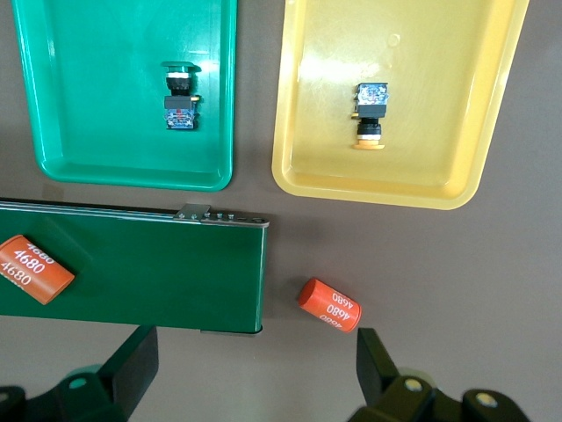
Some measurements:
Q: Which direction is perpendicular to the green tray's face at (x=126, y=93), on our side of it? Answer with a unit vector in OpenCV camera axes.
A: [-0.03, 0.29, -0.96]
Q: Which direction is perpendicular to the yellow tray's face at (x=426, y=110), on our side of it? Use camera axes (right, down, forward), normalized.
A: [-0.03, 0.31, -0.95]
